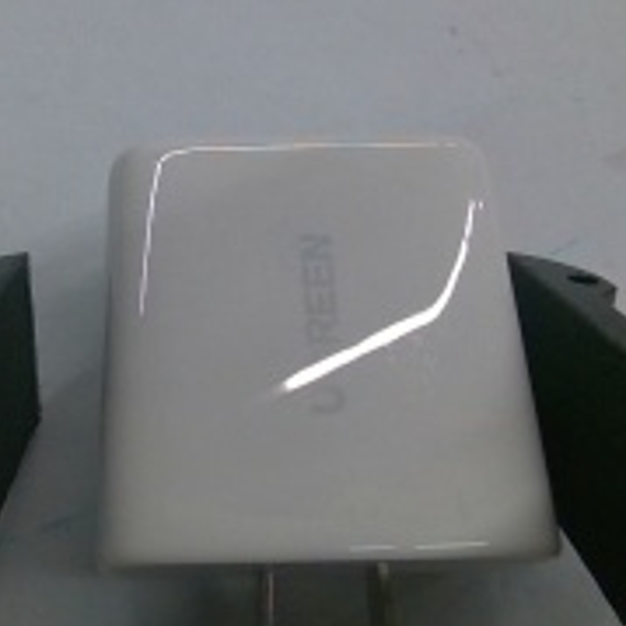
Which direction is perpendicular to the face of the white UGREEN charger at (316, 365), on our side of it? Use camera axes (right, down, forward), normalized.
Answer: (0.16, -0.34, -0.93)
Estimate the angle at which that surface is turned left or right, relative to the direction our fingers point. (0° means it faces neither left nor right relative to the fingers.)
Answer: Right by 1°
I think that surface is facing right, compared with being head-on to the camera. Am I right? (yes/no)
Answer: Yes
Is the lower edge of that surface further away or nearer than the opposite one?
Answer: Nearer
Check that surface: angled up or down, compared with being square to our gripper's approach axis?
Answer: Up
